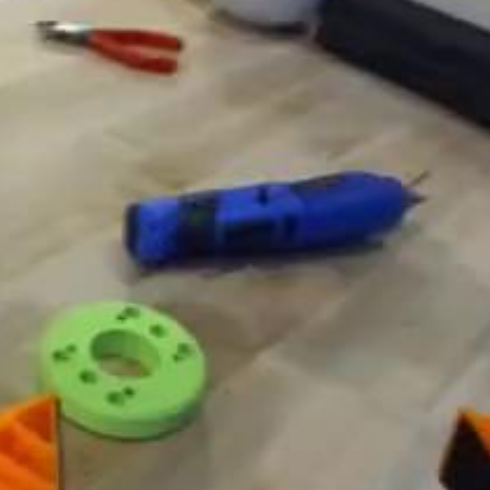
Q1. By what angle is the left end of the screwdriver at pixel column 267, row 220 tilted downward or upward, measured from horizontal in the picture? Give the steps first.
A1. Ends: left column 126, row 239; right column 421, row 200
Result: Down by 7 degrees

